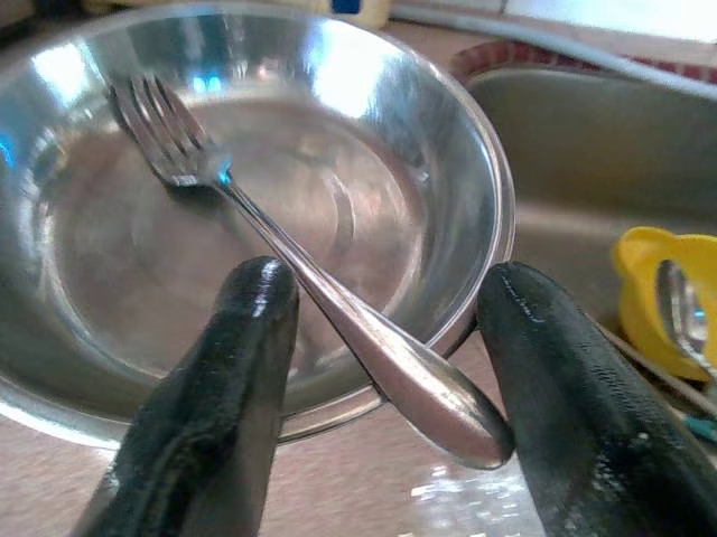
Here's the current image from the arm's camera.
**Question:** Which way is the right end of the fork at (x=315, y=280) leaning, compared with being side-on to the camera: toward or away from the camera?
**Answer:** Toward

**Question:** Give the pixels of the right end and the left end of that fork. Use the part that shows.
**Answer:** (x=501, y=465) and (x=117, y=82)

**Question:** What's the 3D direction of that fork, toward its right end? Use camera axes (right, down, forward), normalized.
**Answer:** (0.59, 0.51, -0.63)

